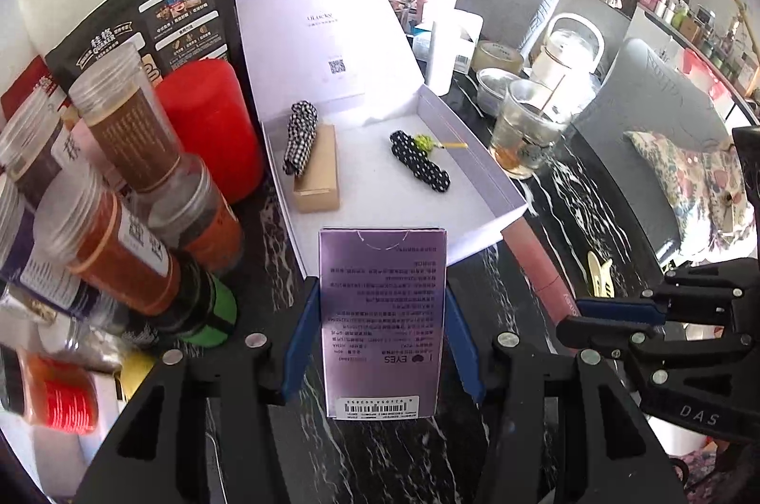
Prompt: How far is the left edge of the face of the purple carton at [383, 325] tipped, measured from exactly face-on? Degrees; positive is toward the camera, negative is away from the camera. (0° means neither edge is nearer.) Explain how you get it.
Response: Normal (right, down, forward): x=0.03, y=0.10, z=-0.99
Result: 2

